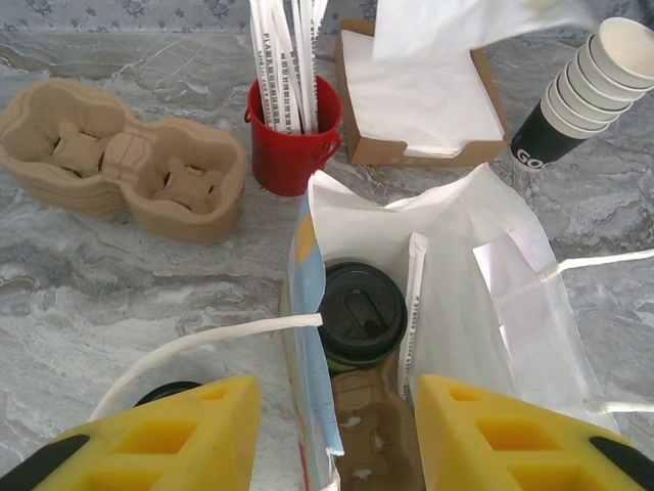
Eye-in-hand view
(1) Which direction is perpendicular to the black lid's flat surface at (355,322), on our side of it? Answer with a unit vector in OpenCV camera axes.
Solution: [0.24, -0.42, -0.87]
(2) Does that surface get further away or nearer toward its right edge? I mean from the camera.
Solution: Further away
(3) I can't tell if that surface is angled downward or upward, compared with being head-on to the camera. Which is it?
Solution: Upward
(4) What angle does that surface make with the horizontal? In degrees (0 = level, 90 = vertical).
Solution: 6°
